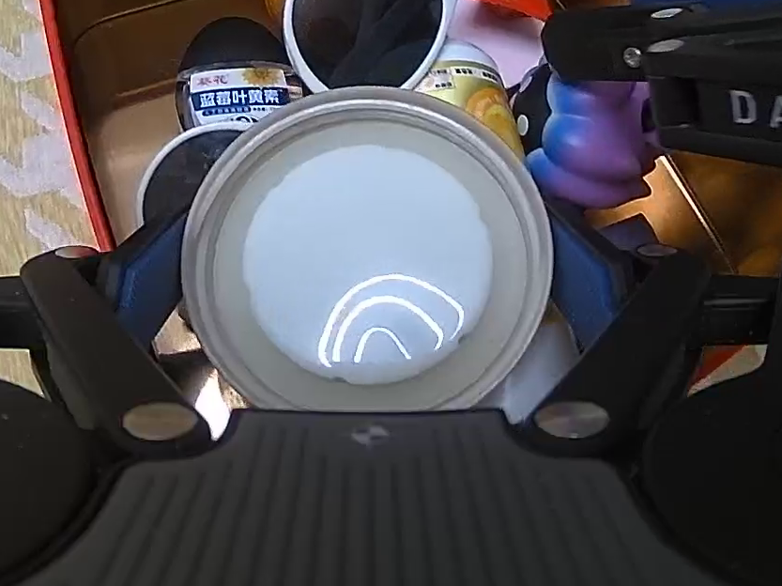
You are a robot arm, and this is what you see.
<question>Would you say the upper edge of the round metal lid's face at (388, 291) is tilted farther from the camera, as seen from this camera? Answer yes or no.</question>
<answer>yes</answer>
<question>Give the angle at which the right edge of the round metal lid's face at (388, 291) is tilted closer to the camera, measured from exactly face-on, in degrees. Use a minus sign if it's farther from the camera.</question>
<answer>1</answer>
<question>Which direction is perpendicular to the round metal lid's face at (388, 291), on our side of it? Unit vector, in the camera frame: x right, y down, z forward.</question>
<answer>(-0.02, -0.28, -0.96)</answer>
